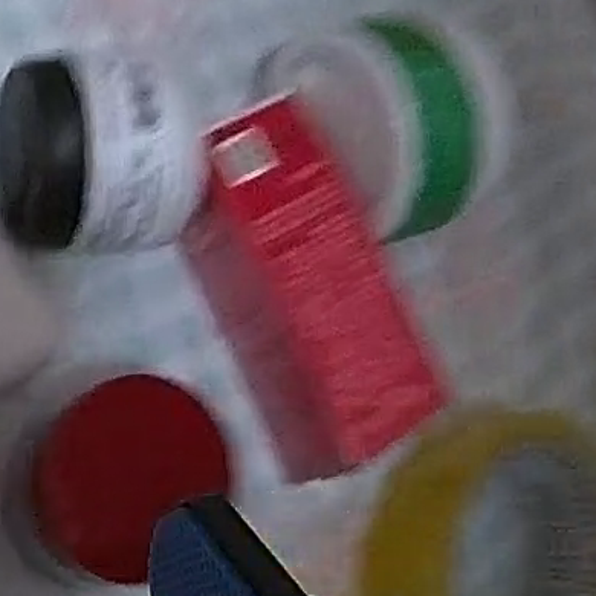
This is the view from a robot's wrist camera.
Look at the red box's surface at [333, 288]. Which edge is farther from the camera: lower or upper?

Upper

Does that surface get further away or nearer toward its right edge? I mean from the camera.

Further away

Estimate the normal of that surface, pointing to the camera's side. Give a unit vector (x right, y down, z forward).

[0.49, -0.28, -0.83]

